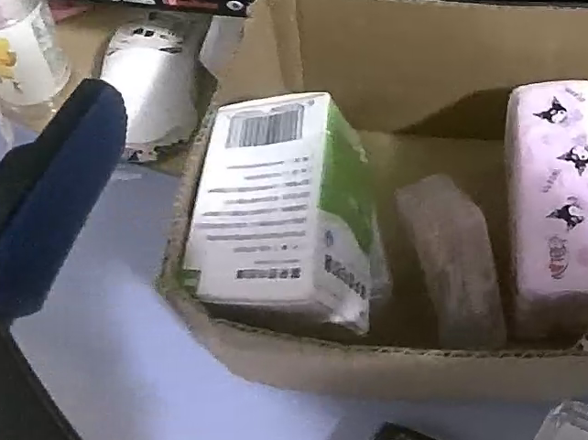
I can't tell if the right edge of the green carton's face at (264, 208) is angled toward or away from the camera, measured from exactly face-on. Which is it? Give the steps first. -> Normal (right, down, forward): x=-0.43, y=-0.41, z=-0.80
Result: Toward.
